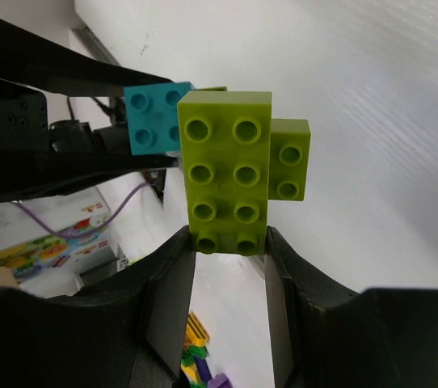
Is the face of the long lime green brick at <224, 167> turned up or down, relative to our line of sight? Down
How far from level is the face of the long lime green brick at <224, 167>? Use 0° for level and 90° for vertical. 43°
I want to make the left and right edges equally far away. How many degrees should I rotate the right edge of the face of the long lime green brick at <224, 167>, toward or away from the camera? Turn it 9° away from the camera
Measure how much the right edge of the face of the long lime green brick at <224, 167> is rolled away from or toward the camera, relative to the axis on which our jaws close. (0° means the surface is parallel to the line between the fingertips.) 5° toward
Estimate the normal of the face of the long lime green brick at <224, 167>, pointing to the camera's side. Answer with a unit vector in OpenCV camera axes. [-0.16, 0.50, -0.85]
